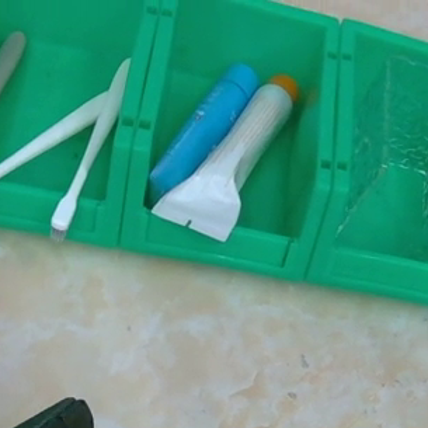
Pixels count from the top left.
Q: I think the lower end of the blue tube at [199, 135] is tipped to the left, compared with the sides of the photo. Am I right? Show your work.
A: Ends: lower [148, 198]; upper [253, 70]
Result: yes
